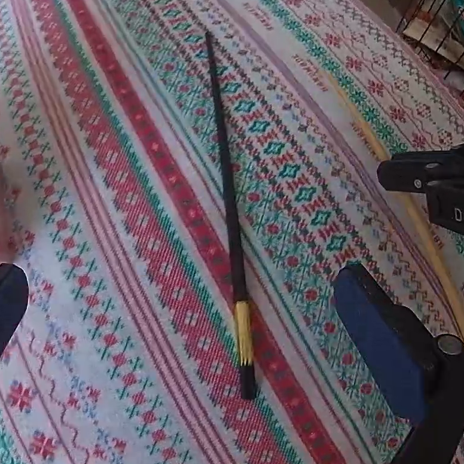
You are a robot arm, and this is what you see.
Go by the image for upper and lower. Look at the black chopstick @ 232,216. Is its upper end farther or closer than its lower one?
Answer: Farther.
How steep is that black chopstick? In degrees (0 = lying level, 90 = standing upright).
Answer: 2 degrees.
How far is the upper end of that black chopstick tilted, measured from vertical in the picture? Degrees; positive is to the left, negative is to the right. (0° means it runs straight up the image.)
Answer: 6
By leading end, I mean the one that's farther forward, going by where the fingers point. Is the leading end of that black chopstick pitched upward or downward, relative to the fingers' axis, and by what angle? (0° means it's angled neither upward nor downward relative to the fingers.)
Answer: Up by 44 degrees.
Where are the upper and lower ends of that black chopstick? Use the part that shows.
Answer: 207,32 and 248,400
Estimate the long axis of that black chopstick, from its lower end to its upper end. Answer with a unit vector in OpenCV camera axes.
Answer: x=-0.11, y=-0.94, z=0.32
